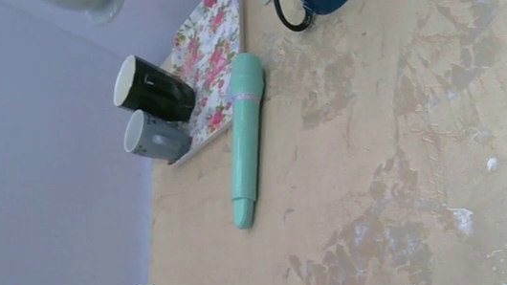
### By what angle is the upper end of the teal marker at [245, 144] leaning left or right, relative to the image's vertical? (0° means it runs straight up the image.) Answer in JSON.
{"direction": "right", "degrees": 2}

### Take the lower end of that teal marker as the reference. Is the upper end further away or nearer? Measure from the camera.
further away

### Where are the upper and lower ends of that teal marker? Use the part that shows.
[248, 53] and [242, 229]

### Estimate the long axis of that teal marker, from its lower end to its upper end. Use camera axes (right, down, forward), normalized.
(0.04, -0.93, 0.37)

